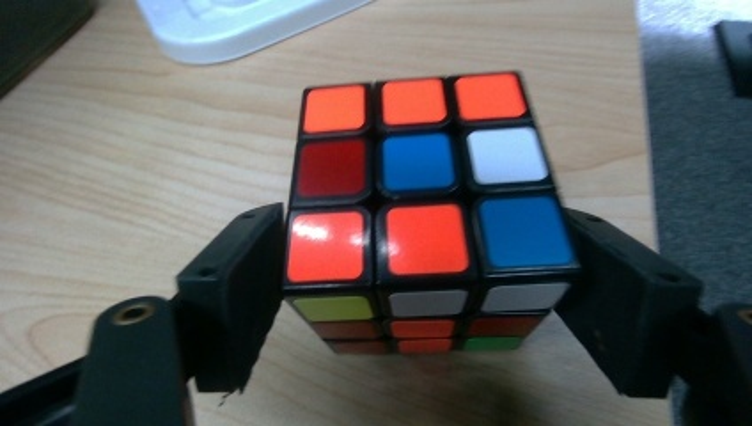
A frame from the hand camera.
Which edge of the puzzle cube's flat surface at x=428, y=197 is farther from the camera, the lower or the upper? the upper edge
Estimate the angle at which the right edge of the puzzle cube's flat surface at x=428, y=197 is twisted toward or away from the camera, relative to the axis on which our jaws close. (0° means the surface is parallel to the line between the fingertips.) 5° toward the camera
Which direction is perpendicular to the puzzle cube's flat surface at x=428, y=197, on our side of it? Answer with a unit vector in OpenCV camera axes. (-0.08, -0.46, -0.88)
